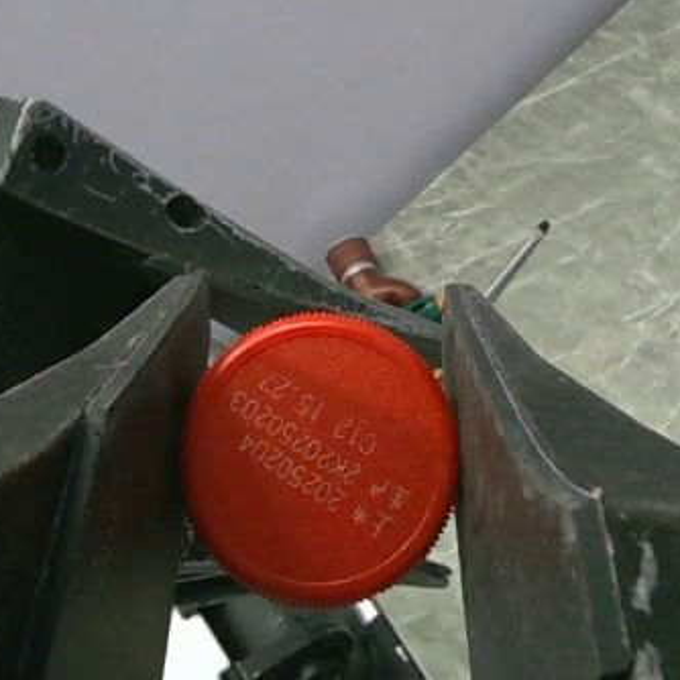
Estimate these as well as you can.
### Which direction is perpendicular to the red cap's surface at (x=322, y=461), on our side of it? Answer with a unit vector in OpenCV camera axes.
x=-0.01, y=-0.03, z=-1.00

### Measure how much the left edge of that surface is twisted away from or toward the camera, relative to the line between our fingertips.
1 deg toward

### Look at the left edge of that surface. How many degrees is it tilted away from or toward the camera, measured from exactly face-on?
2 deg away

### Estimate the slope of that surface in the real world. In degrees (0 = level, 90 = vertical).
36 deg

